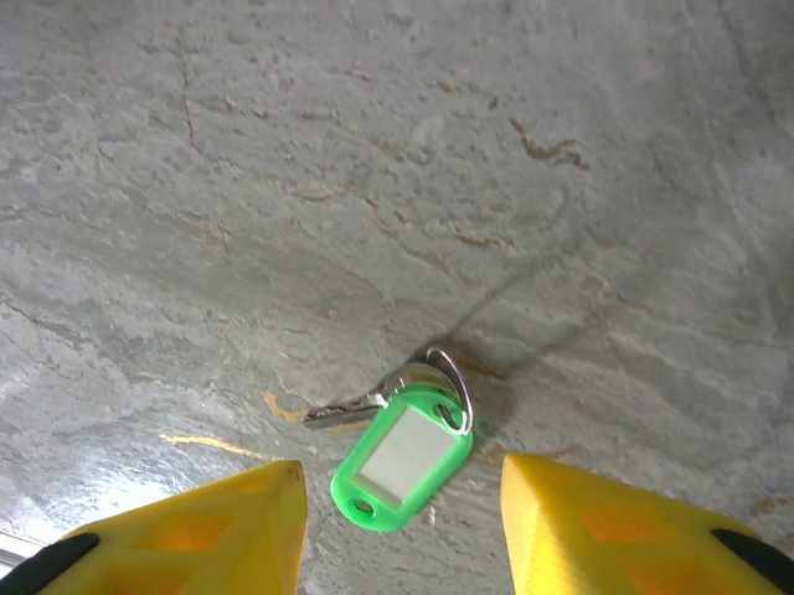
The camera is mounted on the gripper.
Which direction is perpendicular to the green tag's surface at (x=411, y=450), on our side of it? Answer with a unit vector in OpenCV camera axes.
x=-0.31, y=0.35, z=-0.88
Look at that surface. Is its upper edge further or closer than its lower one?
closer
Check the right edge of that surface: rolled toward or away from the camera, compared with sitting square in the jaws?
toward
